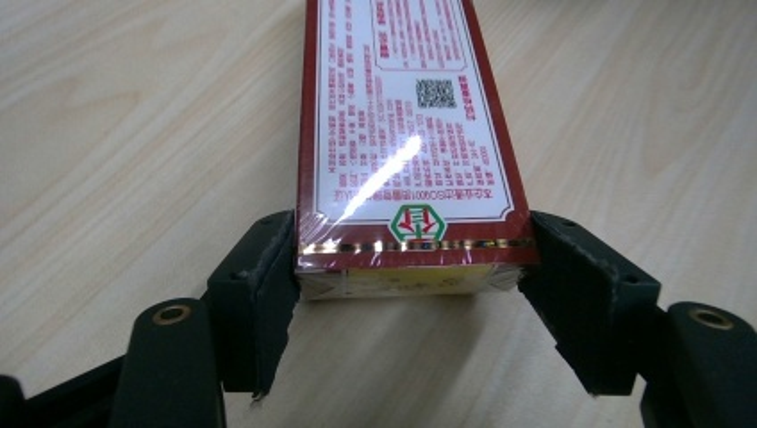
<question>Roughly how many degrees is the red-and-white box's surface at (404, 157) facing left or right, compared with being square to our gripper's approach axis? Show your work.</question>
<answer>Normal (right, down, forward): x=0.04, y=-0.43, z=-0.90
Fingers: x=0.00, y=-0.30, z=0.95
Result: 3° right</answer>
